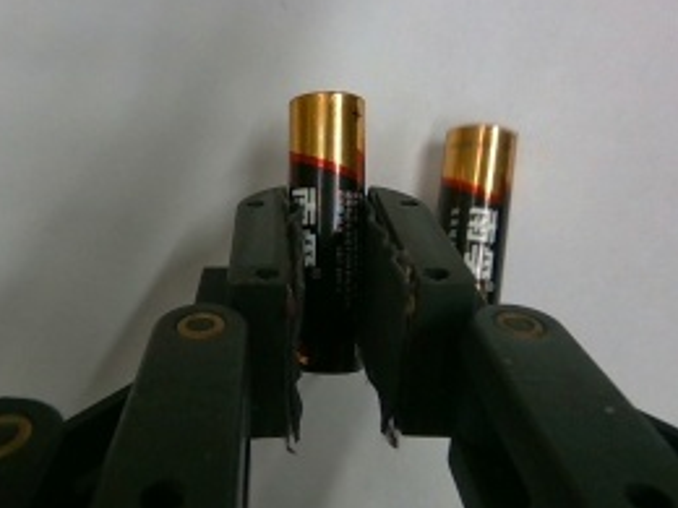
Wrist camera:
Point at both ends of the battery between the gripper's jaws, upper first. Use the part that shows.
(324, 92) and (334, 371)
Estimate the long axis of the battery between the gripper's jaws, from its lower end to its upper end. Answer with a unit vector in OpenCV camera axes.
x=-0.03, y=-0.98, z=-0.17
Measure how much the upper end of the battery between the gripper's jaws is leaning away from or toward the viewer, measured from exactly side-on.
Toward the viewer by 8 degrees
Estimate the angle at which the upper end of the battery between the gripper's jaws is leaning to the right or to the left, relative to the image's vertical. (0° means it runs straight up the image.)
To the left by 2 degrees
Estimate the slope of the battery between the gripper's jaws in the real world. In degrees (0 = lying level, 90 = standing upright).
13 degrees
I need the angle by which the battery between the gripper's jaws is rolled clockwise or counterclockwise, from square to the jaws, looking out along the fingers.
Counterclockwise by 3 degrees
